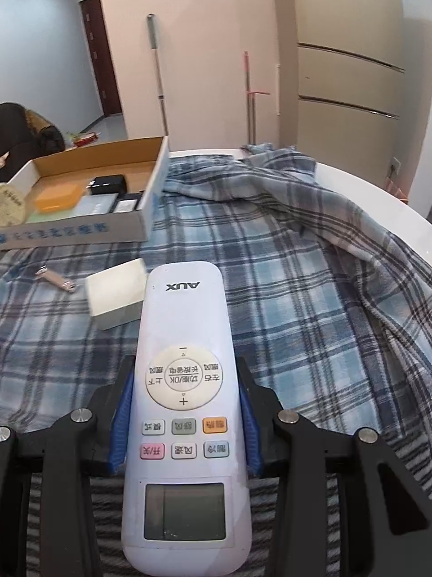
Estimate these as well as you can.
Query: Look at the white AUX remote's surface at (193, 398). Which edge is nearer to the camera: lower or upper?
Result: lower
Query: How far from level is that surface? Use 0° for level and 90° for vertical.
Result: 6°
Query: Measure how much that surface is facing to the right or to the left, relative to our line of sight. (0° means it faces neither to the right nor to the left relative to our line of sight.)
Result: 6° left
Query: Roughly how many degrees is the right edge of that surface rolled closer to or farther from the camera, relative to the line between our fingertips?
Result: 8° closer
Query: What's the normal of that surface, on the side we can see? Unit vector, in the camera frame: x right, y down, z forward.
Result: [-0.04, -0.73, -0.69]
